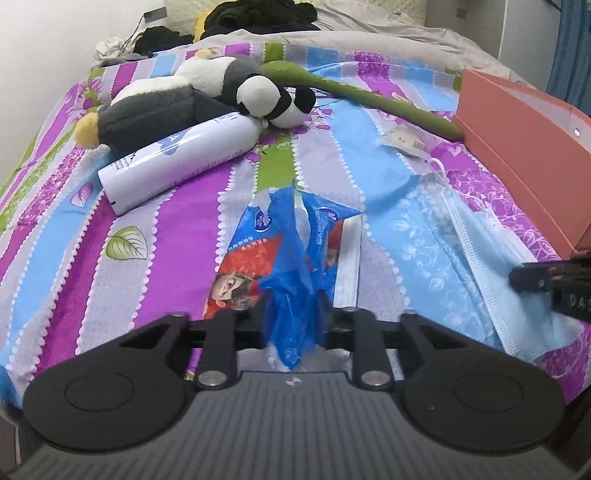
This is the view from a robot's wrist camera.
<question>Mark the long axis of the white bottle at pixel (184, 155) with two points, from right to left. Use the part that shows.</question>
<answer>(266, 120) and (107, 197)</answer>
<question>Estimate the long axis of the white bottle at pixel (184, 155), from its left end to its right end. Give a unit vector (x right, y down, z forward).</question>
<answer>(0.72, -0.52, 0.46)</answer>
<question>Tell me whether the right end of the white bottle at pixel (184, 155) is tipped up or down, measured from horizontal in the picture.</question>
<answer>up</answer>
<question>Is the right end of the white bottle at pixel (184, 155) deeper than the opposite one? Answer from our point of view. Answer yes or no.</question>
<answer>yes</answer>
